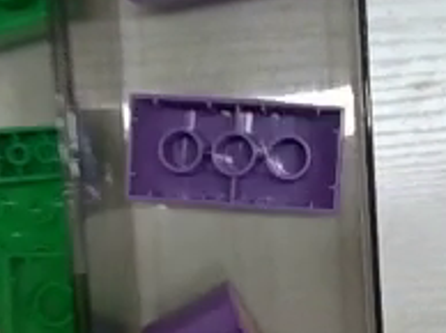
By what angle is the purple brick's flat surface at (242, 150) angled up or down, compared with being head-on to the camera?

5 degrees up.

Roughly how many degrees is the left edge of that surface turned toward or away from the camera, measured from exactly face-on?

11 degrees away.

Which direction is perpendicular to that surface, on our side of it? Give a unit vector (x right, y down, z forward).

(-0.21, -0.07, -0.97)

